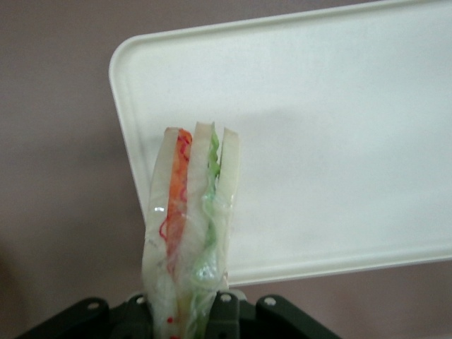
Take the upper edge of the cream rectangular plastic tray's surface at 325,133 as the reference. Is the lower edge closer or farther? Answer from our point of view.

Farther.

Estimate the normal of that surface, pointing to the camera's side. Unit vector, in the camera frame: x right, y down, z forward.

(0.00, 0.28, -0.96)

